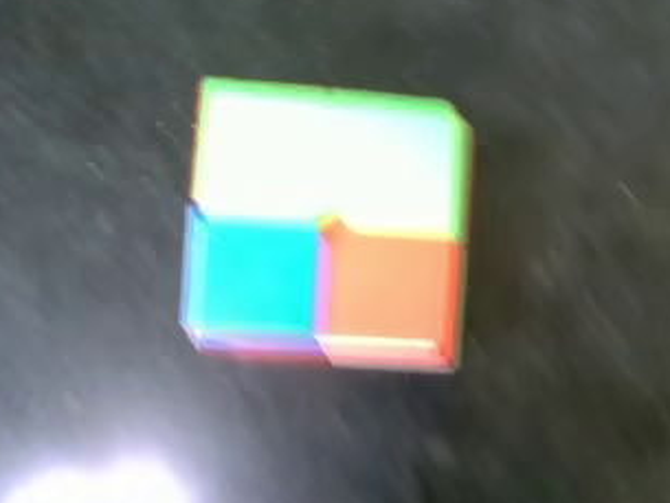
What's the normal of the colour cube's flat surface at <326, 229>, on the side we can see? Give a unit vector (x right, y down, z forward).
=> x=-0.09, y=-0.24, z=-0.97
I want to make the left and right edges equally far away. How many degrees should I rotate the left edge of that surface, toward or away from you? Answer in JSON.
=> {"turn": "toward", "degrees": 6}
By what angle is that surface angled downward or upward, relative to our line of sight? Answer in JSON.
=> {"direction": "up", "degrees": 16}
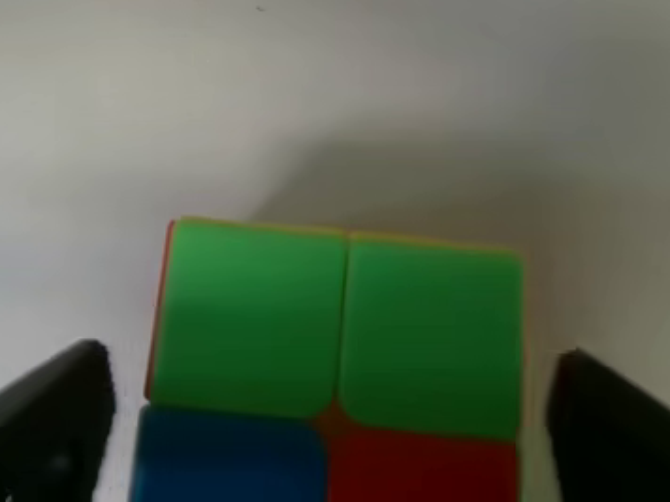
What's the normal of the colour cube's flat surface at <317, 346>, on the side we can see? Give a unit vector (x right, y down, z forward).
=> x=0.02, y=-0.09, z=-1.00
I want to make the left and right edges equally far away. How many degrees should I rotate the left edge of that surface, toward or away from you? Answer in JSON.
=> {"turn": "none", "degrees": 0}
